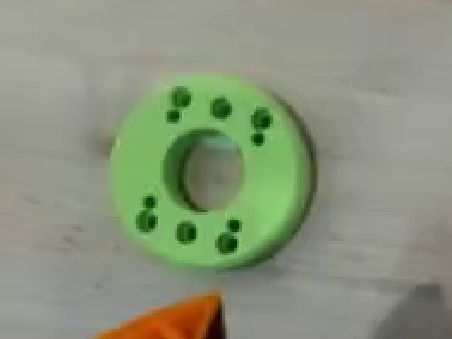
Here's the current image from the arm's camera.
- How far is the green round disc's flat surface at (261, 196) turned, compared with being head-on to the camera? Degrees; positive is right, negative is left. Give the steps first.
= Normal (right, down, forward): x=-0.31, y=-0.15, z=-0.94
Result: -16
